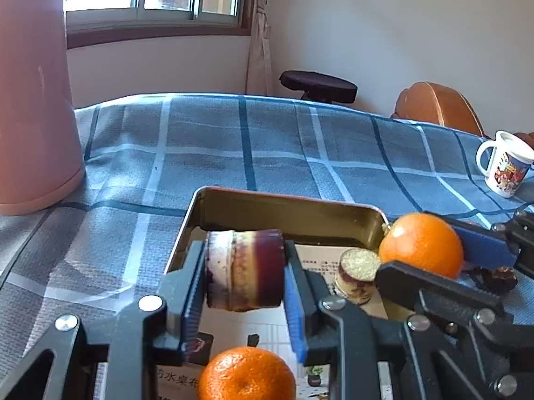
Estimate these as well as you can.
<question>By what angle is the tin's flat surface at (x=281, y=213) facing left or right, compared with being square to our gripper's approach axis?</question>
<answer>Left by 6°</answer>
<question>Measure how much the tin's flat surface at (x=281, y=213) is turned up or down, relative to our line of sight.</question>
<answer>Down by 39°</answer>
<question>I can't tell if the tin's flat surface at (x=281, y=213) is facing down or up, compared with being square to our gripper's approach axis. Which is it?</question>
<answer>Down</answer>
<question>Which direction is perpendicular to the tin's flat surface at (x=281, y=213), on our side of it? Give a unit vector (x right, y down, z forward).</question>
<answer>(-0.01, 0.60, -0.80)</answer>
